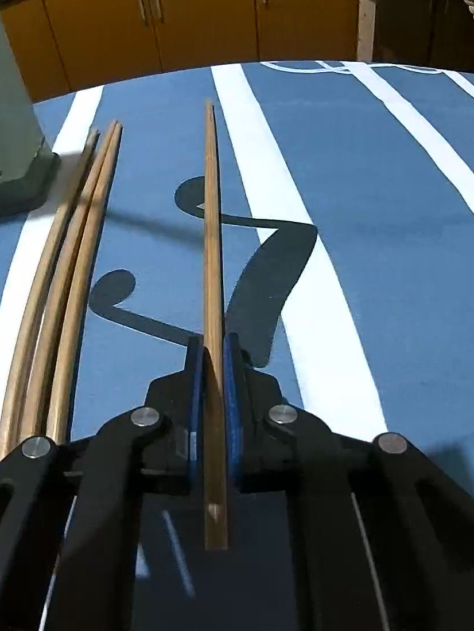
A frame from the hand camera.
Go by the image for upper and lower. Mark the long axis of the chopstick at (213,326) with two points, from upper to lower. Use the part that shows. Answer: (210,99) and (216,549)
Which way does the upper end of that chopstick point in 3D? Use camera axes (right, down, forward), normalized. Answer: x=-0.05, y=-0.86, z=0.51
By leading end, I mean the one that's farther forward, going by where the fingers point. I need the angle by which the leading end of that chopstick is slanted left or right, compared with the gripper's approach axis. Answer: Left by 1°
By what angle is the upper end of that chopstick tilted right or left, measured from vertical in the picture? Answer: Left by 1°
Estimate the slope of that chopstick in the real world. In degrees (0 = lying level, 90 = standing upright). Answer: 1°
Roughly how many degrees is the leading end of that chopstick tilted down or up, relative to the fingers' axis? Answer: Up by 35°
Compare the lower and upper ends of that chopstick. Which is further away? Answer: Upper
